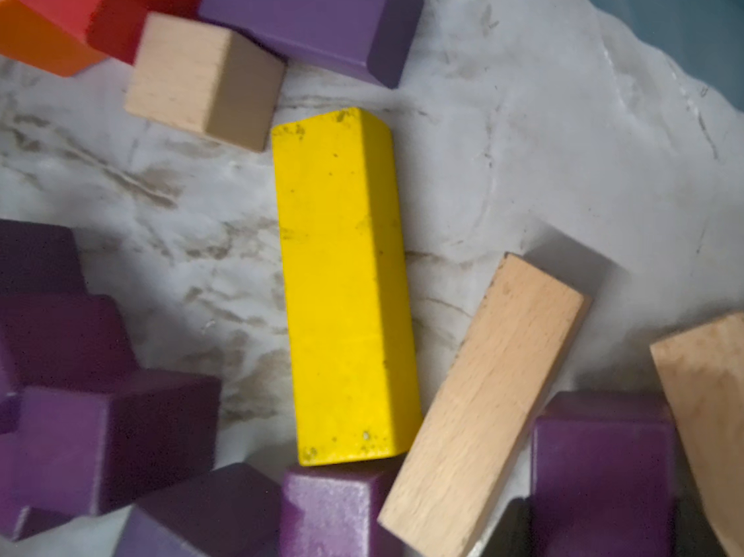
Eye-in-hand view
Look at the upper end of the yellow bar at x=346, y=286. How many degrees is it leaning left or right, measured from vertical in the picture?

left by 5°

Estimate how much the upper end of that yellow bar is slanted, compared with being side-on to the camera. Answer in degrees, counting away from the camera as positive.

6

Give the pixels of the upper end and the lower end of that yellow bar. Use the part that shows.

x=331, y=106 and x=362, y=464

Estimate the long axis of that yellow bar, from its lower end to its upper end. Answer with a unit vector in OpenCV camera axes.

x=-0.09, y=-0.99, z=0.11

